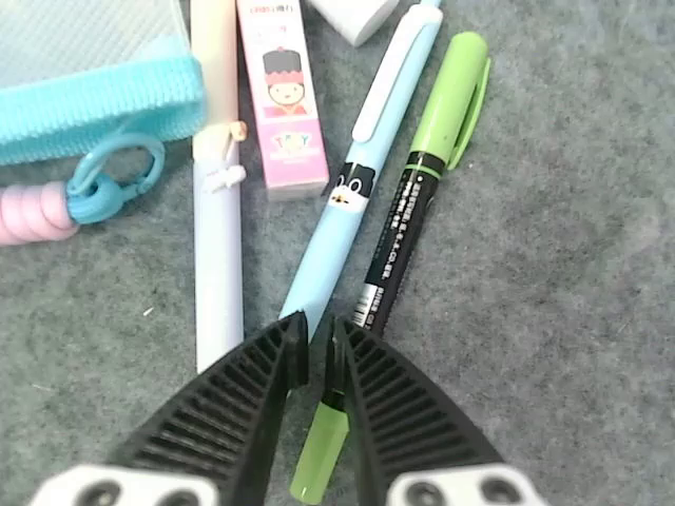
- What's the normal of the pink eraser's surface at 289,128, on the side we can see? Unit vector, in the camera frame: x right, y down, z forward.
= (0.11, -0.10, -0.99)
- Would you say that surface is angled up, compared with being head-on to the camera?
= yes
